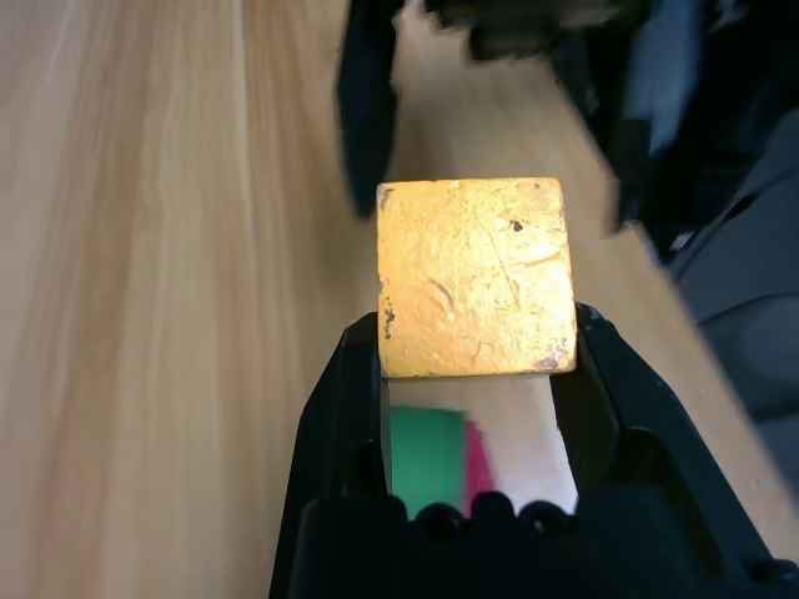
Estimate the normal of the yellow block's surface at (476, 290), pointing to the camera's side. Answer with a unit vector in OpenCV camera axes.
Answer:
x=-0.05, y=-0.27, z=-0.96
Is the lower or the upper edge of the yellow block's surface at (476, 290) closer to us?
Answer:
lower
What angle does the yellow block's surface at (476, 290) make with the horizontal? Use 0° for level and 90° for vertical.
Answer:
13°
